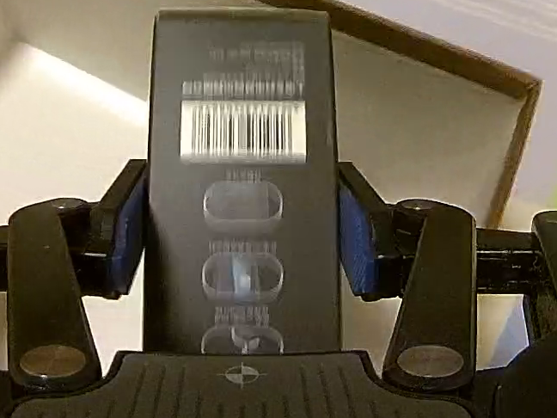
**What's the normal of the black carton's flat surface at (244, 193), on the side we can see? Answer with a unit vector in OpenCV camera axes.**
[0.03, -0.23, -0.97]

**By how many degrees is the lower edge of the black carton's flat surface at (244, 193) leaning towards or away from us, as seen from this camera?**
Towards by 15 degrees

